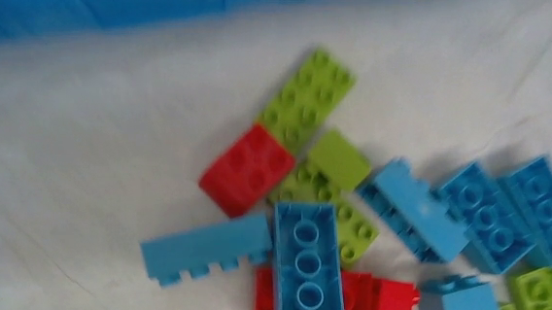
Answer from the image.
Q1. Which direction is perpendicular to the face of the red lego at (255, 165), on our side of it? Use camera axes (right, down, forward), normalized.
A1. [0.14, -0.21, -0.97]

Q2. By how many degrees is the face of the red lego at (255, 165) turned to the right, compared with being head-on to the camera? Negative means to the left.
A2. 5

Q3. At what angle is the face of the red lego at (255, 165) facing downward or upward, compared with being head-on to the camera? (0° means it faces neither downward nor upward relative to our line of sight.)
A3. up by 11°

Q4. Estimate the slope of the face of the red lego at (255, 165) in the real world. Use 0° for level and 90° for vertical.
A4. 3°

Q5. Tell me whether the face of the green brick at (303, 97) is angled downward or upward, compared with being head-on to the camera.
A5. up

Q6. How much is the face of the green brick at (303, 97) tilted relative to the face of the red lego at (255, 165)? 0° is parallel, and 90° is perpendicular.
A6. 3°

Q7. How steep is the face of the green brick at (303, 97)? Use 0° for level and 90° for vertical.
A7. 1°

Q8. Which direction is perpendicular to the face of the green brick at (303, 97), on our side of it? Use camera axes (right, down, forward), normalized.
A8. [0.14, -0.26, -0.96]

